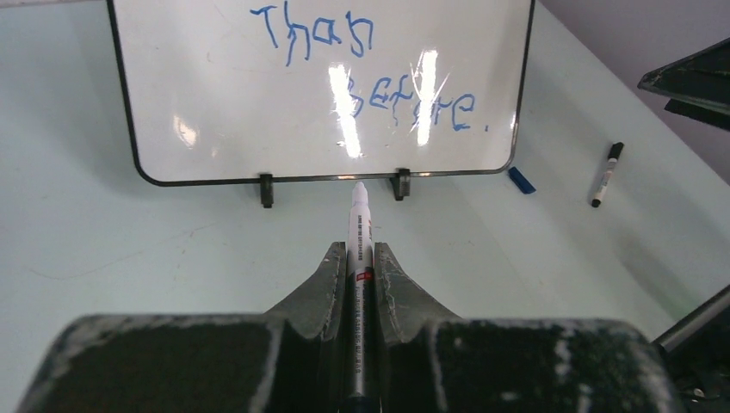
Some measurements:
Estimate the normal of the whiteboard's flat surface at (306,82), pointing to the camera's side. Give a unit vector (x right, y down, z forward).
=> x=0.21, y=0.28, z=-0.94
